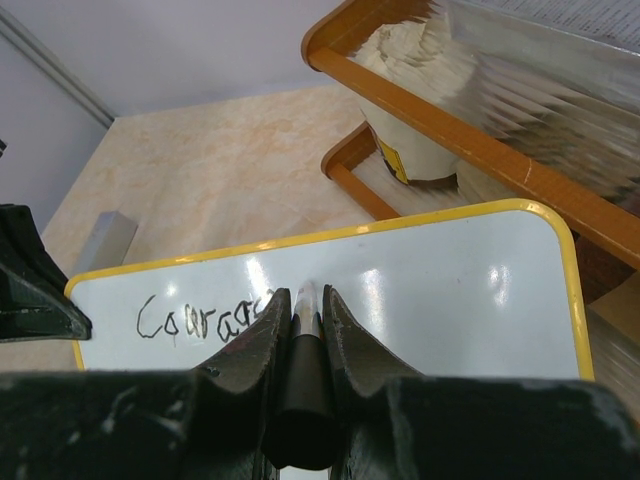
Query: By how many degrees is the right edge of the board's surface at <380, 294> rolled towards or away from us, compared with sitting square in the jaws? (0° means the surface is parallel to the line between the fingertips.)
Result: 22 degrees towards us
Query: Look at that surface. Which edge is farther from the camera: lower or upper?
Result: the lower edge
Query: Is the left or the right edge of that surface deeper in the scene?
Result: the left edge
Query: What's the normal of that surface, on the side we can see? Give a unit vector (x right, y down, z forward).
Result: [-0.36, 0.09, -0.93]
